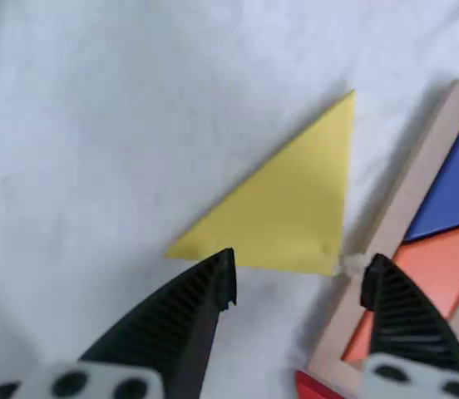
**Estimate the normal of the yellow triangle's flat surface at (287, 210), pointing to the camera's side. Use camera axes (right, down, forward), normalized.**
[-0.23, 0.23, -0.95]

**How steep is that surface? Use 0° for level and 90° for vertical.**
3°

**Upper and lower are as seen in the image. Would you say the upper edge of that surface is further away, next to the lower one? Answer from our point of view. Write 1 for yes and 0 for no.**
0

